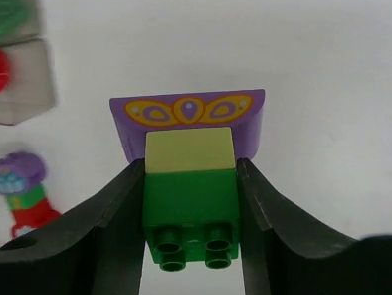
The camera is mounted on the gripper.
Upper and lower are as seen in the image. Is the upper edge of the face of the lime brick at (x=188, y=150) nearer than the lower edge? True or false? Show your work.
Normal (right, down, forward): x=-0.04, y=-0.57, z=-0.82
Result: false

